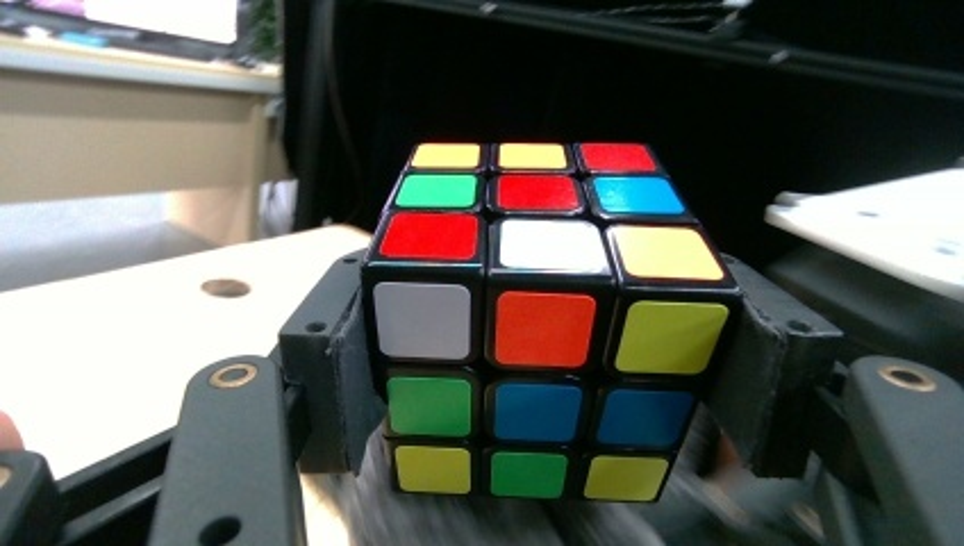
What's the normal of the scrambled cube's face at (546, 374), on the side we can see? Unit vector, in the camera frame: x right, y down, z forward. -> (-0.06, 0.51, -0.86)
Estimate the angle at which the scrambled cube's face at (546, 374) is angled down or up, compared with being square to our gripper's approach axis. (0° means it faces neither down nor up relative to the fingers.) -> Down by 12°
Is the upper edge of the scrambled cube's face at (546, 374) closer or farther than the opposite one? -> Closer
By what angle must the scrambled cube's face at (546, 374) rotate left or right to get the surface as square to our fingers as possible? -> Turn it right by 3°
